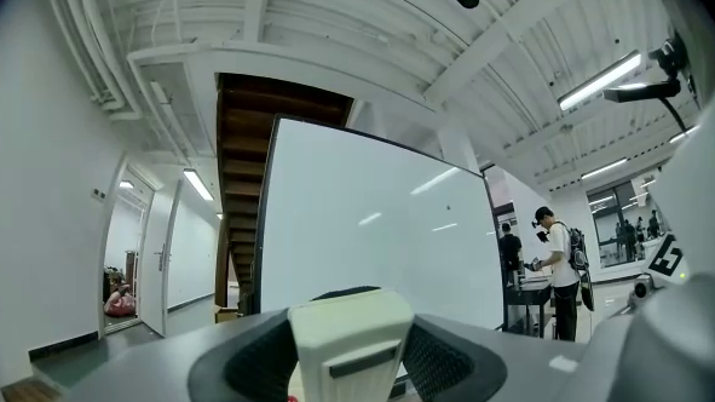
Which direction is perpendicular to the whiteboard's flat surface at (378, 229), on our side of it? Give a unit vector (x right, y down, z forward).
(0.41, -0.35, -0.84)
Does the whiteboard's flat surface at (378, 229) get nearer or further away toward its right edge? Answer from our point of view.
Further away
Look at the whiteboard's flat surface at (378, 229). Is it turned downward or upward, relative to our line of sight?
Upward
